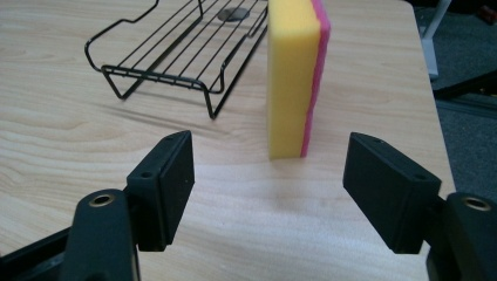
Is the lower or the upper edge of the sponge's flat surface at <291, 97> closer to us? Upper.
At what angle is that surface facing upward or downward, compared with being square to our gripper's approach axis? Down by 34°.
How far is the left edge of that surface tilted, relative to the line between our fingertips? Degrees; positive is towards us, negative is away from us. 2
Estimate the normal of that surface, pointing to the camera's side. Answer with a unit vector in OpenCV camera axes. [0.03, 0.78, -0.62]
